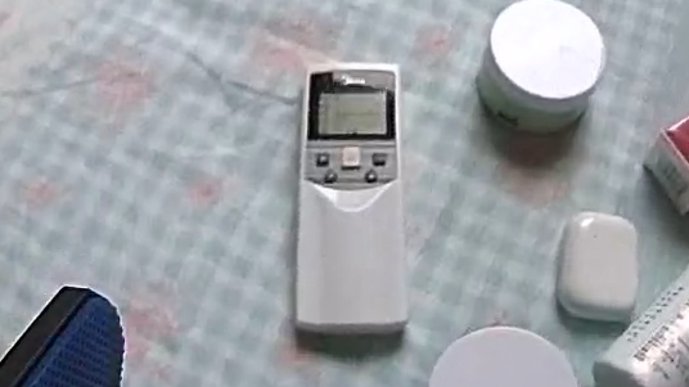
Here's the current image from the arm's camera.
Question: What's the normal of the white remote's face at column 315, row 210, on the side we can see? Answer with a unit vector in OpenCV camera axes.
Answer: x=-0.06, y=-0.43, z=-0.90

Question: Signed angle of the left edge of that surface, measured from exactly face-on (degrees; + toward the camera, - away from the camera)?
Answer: -6

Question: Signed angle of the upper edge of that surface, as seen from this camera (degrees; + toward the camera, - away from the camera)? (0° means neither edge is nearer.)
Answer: -24

